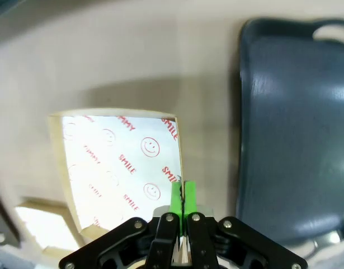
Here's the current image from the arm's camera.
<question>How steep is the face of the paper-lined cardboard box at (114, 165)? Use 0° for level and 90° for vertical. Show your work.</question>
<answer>Normal (right, down, forward): (-0.11, 0.32, -0.94)
Up: (-0.08, 0.35, -0.93)
Result: 3°</answer>
